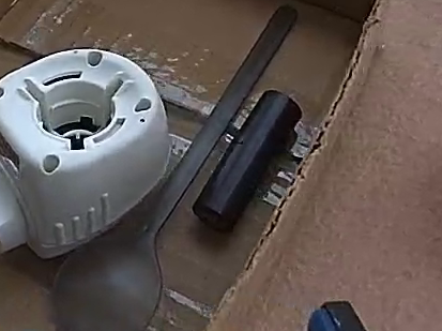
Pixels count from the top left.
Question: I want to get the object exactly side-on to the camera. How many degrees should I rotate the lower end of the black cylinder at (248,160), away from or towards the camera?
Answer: Turn it away from the camera by 24 degrees.

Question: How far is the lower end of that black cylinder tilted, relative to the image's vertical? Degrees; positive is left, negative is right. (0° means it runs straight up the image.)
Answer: 33

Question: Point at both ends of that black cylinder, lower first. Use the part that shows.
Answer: (206,224) and (288,96)

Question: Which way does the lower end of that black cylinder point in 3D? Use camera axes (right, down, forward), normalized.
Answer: x=-0.51, y=0.78, z=-0.37

